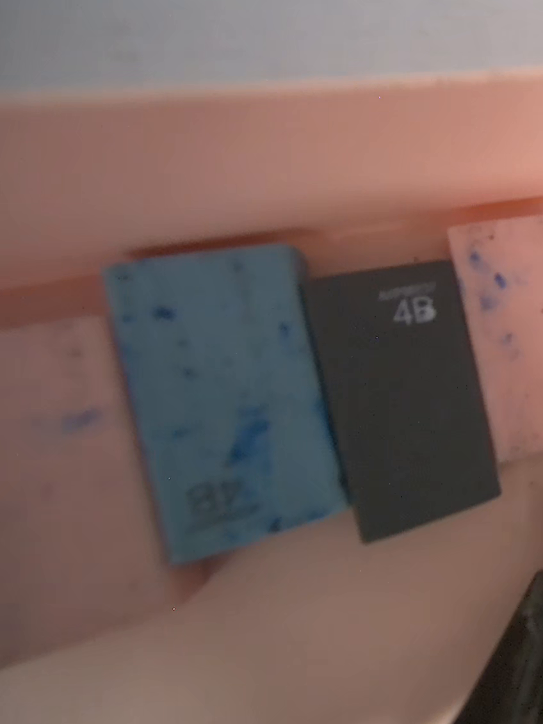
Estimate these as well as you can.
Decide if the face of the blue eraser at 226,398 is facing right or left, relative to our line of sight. Left
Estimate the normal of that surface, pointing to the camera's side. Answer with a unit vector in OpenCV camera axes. [-0.34, 0.00, -0.94]
